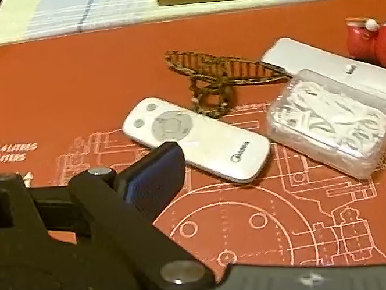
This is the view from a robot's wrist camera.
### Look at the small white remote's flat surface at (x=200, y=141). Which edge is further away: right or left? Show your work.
Normal (right, down, forward): x=-0.20, y=-0.56, z=-0.81
Result: Left.

